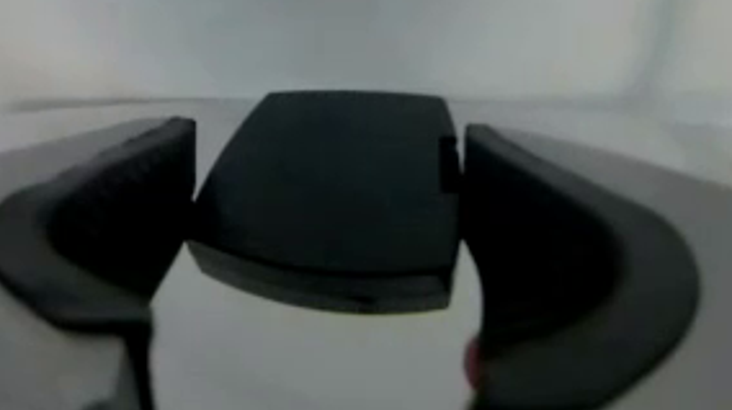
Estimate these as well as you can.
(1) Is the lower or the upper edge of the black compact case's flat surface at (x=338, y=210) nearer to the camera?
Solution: lower
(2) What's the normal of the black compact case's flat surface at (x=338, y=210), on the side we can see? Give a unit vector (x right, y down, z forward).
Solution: [0.06, -0.53, -0.84]
